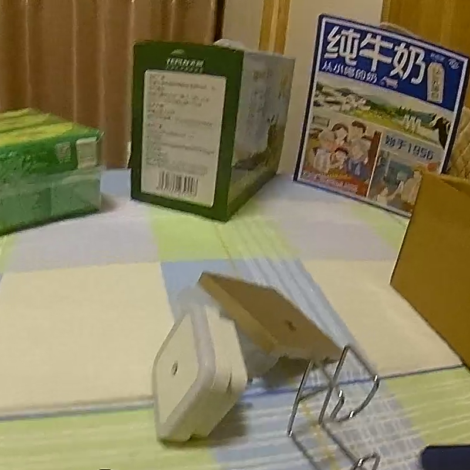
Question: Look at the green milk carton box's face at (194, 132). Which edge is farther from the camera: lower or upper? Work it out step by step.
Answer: Normal (right, down, forward): x=-0.31, y=0.35, z=-0.88
Result: Lower

